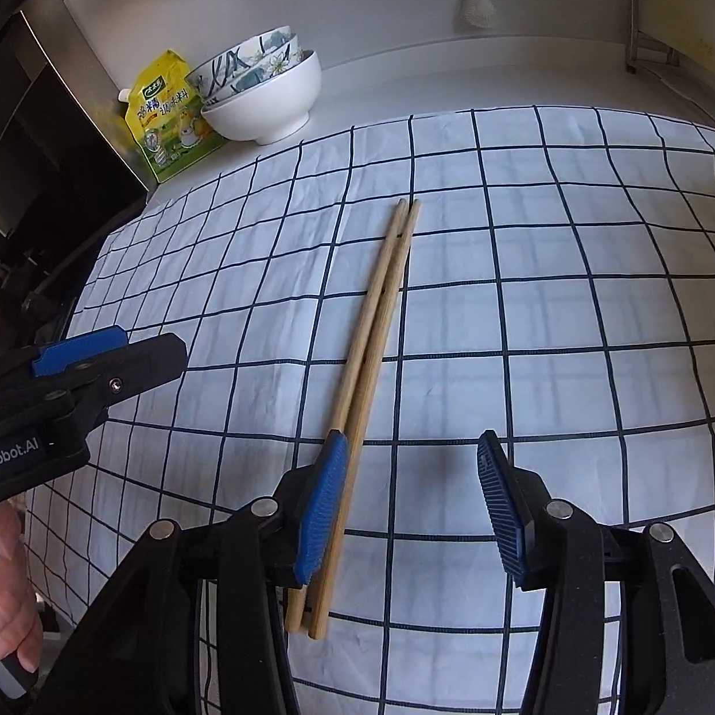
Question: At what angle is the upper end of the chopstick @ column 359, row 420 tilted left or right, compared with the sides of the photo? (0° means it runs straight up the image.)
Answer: Right by 12 deg.

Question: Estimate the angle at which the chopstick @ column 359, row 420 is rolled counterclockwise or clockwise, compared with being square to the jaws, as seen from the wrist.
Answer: Clockwise by 12 deg.

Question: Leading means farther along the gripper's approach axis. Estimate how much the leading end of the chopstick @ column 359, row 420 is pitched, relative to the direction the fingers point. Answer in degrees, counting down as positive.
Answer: -52

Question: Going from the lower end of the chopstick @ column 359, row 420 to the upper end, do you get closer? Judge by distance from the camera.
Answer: No.

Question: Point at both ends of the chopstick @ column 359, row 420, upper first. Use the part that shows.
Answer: column 414, row 200 and column 317, row 639

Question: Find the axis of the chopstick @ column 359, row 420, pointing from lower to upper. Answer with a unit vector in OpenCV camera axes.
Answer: [0.23, -0.90, 0.36]

